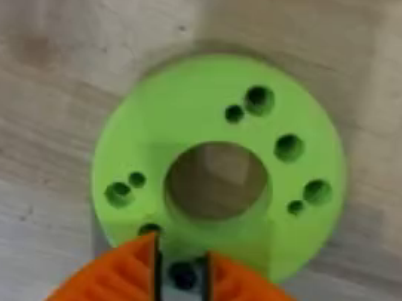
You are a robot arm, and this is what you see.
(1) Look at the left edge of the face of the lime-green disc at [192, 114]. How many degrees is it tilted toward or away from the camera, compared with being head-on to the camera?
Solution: 0°
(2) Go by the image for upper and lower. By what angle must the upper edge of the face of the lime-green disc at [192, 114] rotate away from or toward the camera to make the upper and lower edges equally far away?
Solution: turn it 11° away from the camera
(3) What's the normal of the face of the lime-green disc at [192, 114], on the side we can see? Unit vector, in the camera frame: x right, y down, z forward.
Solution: [0.02, 0.25, -0.97]
